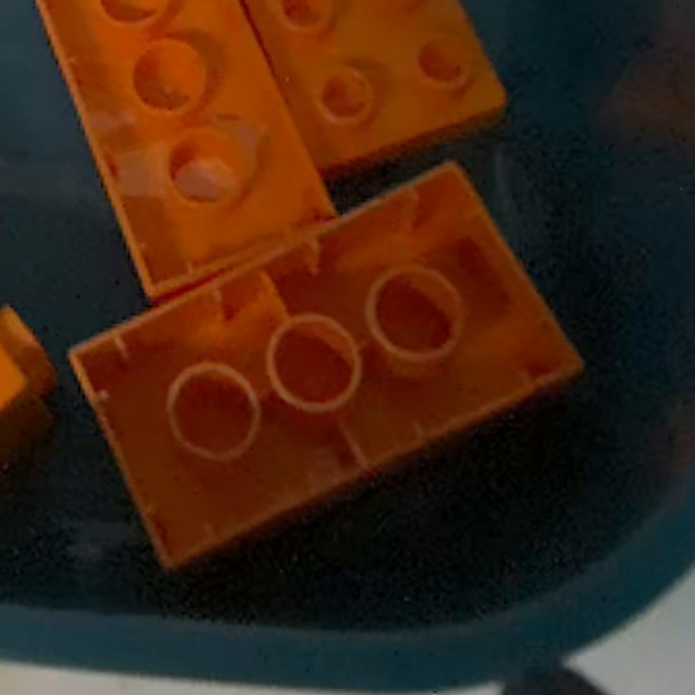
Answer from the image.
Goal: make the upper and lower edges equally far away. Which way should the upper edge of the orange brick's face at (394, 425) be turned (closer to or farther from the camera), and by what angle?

turn it 9° closer to the camera

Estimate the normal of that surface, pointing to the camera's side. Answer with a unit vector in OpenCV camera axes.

(-0.04, -0.20, -0.98)

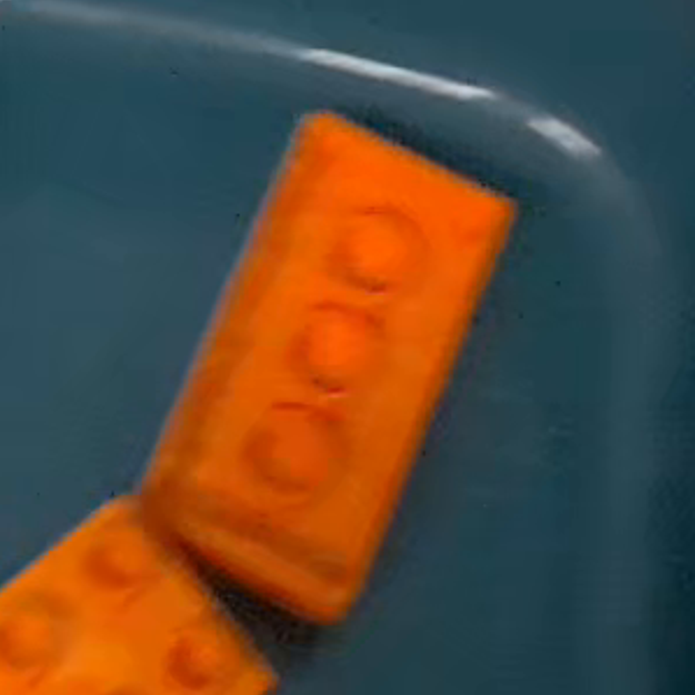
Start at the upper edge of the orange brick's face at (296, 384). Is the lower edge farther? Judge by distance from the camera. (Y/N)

N

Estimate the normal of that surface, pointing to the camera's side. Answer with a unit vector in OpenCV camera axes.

(0.17, -0.44, -0.88)

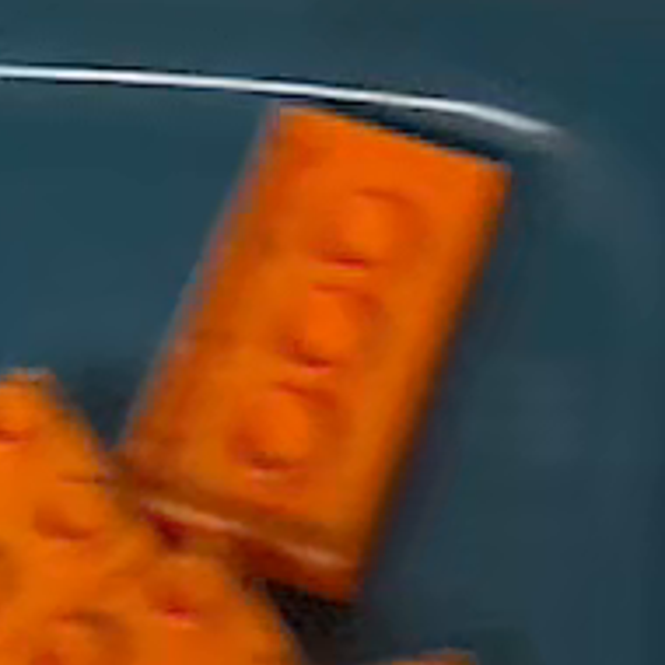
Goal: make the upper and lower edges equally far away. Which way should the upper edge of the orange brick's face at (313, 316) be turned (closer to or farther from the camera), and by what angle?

turn it 31° closer to the camera

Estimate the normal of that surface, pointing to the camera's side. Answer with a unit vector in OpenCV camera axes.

(-0.06, -0.50, -0.86)

